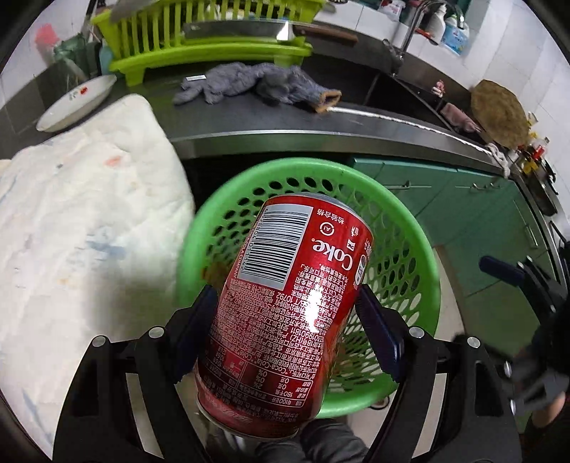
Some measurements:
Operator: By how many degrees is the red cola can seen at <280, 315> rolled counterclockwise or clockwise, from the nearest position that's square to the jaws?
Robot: 23 degrees CW.
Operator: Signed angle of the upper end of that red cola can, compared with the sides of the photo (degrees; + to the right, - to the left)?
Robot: 20
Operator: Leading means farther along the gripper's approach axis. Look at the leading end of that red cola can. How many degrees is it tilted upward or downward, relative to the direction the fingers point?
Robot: 53 degrees up.
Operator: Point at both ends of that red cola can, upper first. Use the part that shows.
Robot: <321, 194> and <235, 432>
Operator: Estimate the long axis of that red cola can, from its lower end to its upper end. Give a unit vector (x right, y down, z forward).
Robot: x=0.33, y=-0.88, z=0.35
